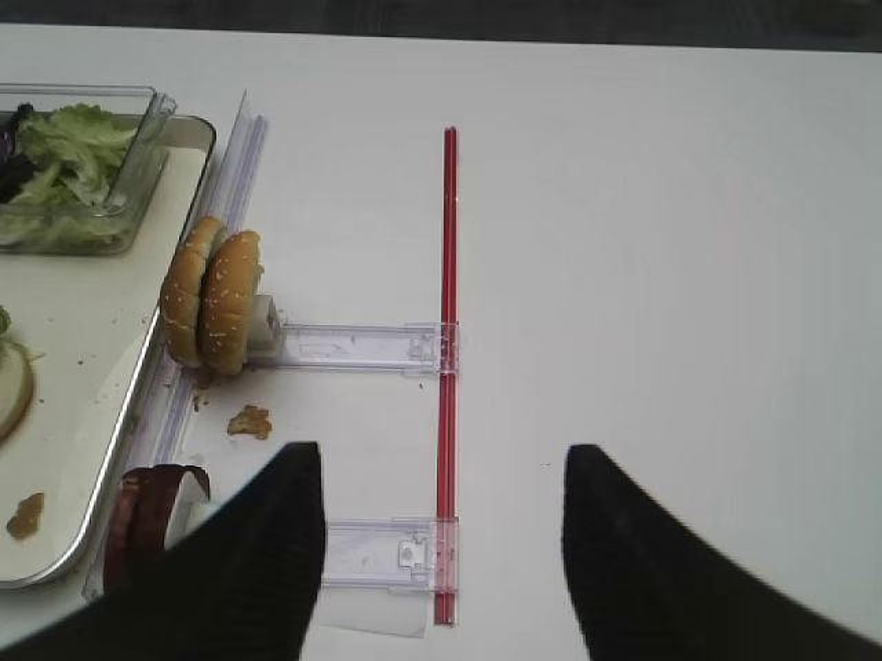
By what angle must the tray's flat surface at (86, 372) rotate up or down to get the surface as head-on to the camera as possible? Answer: turn it 35° down
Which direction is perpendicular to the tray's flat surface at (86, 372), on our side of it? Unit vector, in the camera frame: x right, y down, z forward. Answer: x=0.04, y=-0.59, z=-0.81
